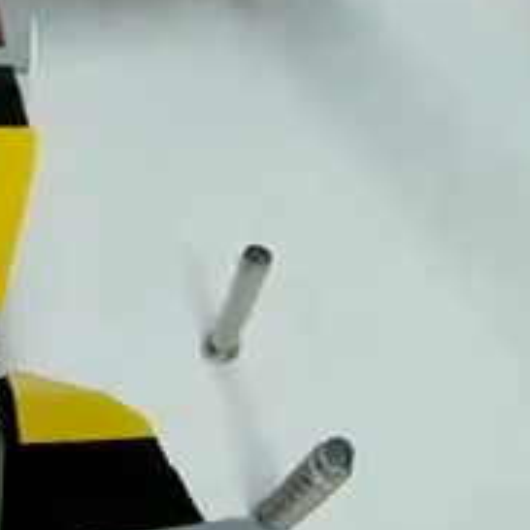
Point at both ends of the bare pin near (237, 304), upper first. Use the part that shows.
(261, 245) and (212, 361)
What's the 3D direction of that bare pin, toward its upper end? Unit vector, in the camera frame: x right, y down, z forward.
[0.26, -0.66, -0.70]
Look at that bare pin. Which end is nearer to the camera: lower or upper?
upper
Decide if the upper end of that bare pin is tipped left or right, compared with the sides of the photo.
right
